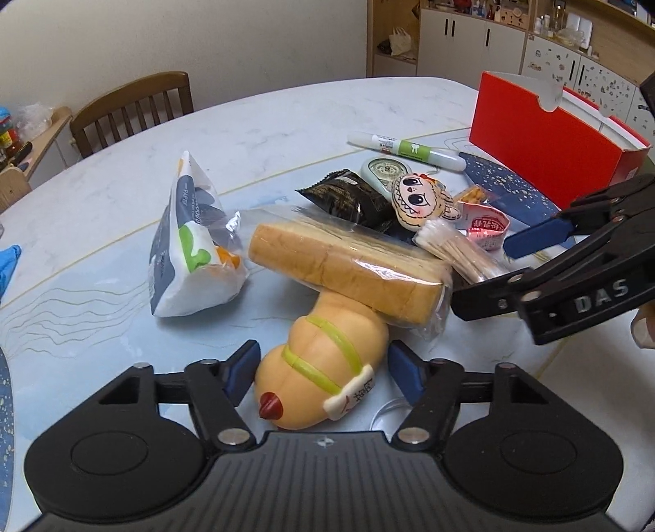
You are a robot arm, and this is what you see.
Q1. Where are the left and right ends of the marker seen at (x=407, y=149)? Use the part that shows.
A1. (x=347, y=137) and (x=466, y=165)

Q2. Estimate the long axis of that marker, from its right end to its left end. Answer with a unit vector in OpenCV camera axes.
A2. x=-0.91, y=-0.30, z=0.29

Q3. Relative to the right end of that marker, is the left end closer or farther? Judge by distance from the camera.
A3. farther

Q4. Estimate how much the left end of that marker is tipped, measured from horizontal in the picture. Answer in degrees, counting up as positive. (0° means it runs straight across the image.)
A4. 14

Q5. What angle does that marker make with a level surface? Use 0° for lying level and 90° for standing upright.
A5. 1 degree

